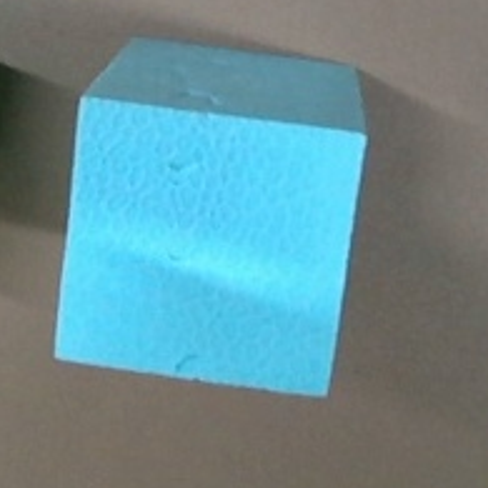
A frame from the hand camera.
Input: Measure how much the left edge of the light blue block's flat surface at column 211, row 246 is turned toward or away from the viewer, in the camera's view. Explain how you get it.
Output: Normal (right, down, forward): x=-0.07, y=0.38, z=-0.92
Result: 6° away
